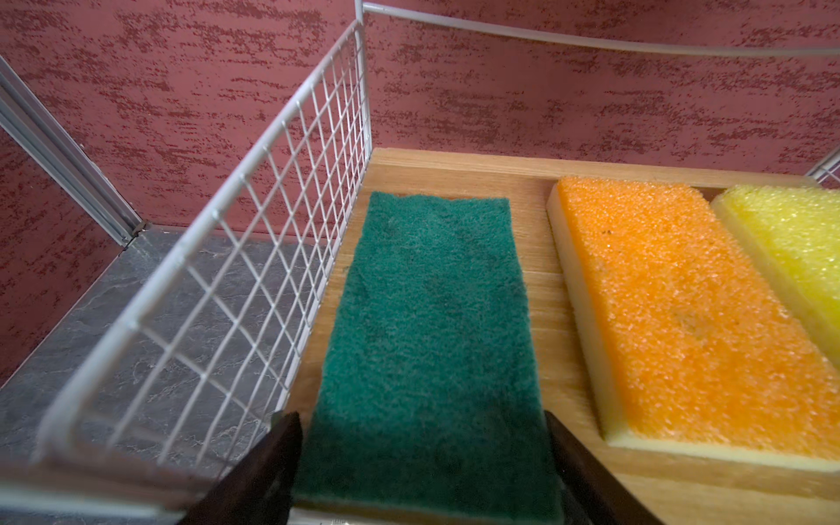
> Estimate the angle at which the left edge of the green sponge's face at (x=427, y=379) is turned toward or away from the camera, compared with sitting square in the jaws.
0 degrees
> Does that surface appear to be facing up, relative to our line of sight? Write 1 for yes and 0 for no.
1
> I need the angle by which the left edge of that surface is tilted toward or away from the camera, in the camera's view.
2 degrees toward
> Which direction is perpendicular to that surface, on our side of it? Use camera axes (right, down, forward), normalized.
x=0.01, y=-0.63, z=-0.77
